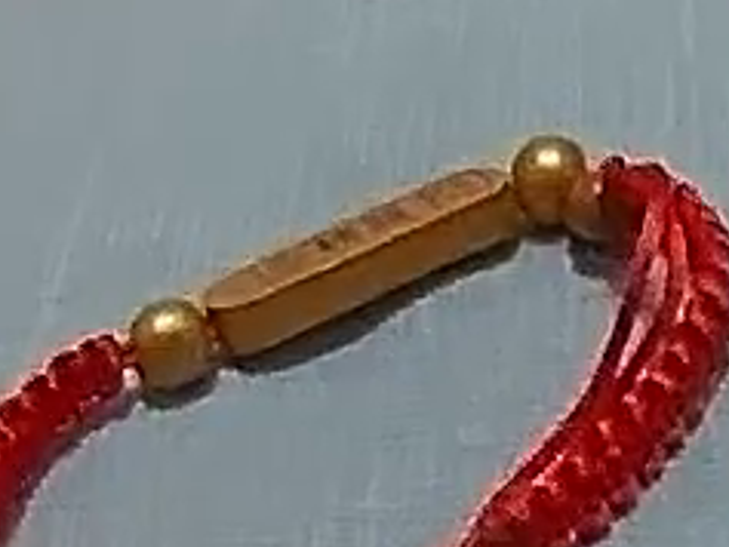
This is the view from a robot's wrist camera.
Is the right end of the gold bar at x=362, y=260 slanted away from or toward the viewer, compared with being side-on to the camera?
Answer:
away
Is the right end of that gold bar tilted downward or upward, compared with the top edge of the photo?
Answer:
up
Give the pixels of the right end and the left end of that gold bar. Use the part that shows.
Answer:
x=516, y=193 and x=210, y=331
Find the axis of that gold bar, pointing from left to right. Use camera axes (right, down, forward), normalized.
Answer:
x=0.89, y=-0.40, z=0.23
